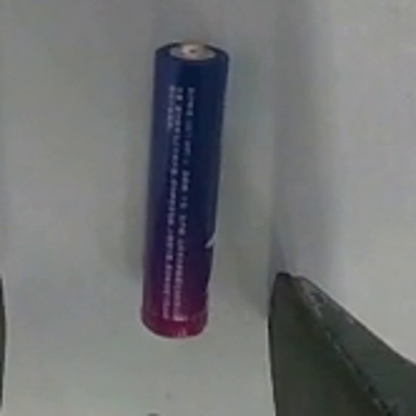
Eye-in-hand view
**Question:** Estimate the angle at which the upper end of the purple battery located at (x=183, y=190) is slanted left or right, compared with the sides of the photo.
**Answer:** Right by 5 deg

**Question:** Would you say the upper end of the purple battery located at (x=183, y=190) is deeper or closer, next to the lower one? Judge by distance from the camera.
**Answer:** Closer

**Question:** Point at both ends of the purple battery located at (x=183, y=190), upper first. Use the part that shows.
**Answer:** (x=194, y=43) and (x=171, y=337)

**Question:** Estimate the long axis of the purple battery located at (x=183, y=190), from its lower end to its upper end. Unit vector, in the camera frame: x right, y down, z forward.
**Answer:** x=0.08, y=-0.93, z=-0.37

